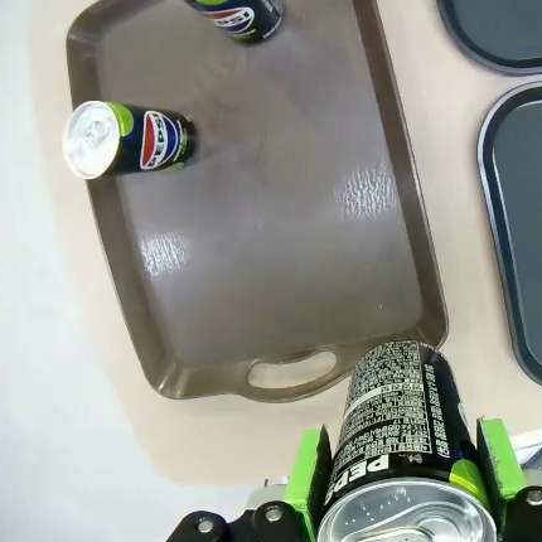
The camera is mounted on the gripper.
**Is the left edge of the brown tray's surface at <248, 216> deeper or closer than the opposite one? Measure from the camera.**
Deeper.

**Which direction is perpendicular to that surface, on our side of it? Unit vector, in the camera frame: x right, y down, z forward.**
(-0.30, 0.22, -0.93)

